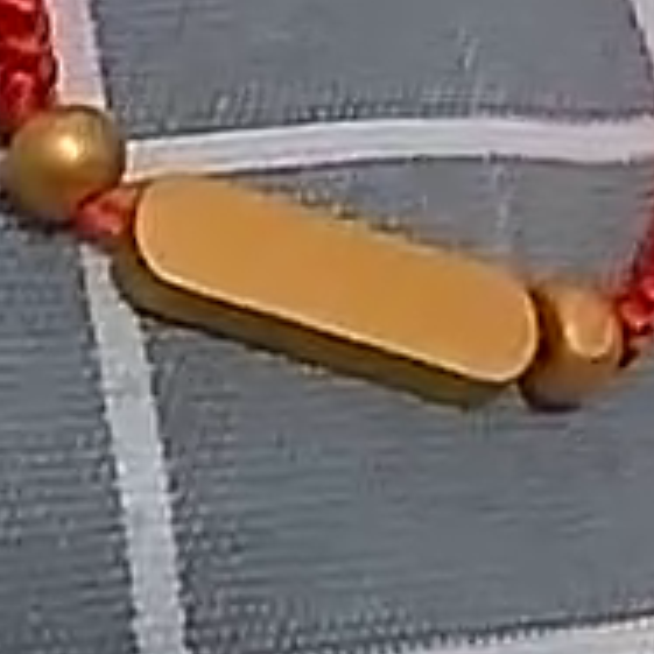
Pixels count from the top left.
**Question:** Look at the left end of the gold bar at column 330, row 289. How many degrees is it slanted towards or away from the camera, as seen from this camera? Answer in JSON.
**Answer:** {"direction": "towards", "degrees": 15}

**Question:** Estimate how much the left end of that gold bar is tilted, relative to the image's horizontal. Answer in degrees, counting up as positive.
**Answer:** 18

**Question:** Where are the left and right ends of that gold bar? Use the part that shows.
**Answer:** column 123, row 225 and column 536, row 355

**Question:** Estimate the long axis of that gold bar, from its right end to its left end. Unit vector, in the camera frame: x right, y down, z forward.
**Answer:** x=-0.92, y=-0.28, z=-0.26

